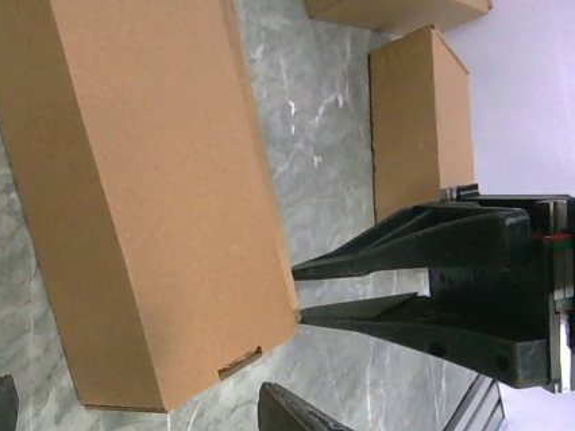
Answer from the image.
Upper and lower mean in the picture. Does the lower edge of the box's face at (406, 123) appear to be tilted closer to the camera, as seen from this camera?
yes

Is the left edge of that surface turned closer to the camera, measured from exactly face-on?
no

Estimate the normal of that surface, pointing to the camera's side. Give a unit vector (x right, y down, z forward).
[-0.52, -0.24, -0.82]

